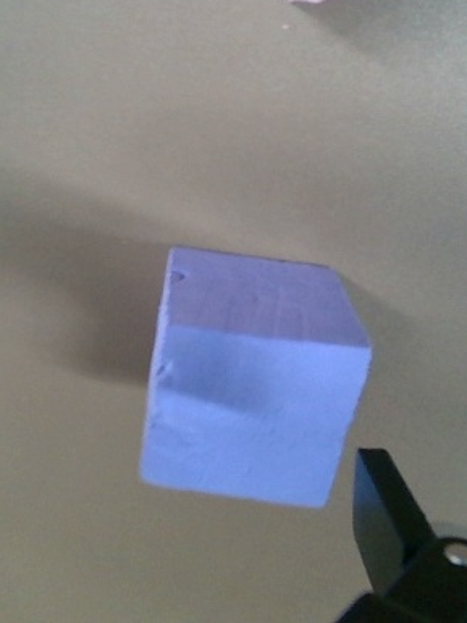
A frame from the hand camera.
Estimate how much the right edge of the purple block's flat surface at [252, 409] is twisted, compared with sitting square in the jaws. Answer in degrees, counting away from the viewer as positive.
0
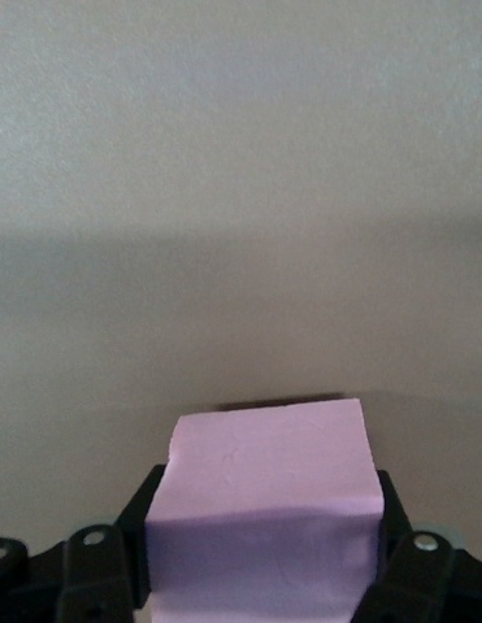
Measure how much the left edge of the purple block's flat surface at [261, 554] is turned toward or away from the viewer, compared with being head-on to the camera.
2 degrees away from the viewer
